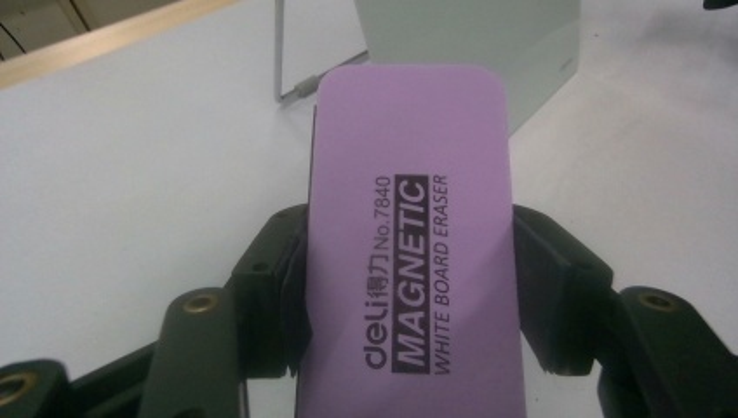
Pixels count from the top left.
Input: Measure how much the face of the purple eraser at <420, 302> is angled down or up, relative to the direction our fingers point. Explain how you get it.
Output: Normal (right, down, forward): x=0.01, y=-0.11, z=-0.99
Fingers: x=0.00, y=-0.30, z=0.95
Result: Up by 24 degrees
